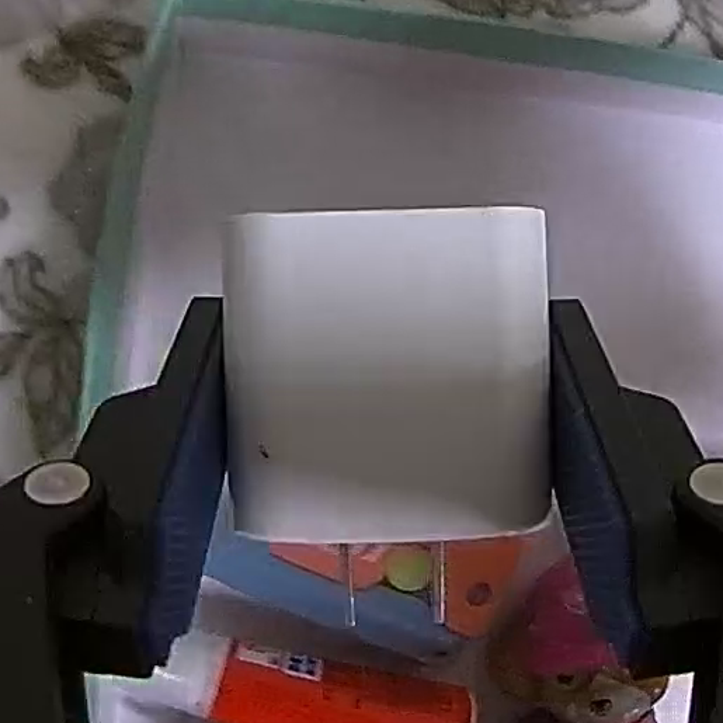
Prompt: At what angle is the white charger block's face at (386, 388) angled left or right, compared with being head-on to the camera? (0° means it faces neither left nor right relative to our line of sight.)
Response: 2 deg right

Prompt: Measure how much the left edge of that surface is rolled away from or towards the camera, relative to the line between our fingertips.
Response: 1 deg towards

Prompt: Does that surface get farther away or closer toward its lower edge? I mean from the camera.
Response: farther away

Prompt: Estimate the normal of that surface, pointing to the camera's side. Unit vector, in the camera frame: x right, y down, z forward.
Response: x=0.01, y=0.15, z=-0.99

